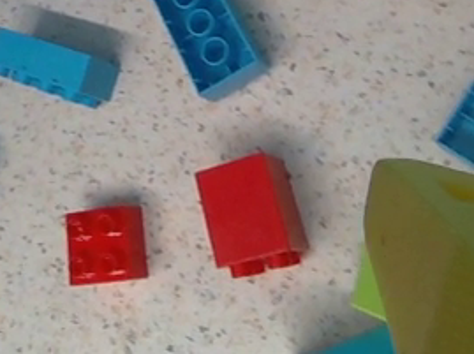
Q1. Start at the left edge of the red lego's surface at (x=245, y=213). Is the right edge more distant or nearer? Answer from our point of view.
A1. nearer

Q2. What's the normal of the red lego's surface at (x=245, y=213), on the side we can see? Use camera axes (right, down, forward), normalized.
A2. x=-0.33, y=-0.07, z=-0.94

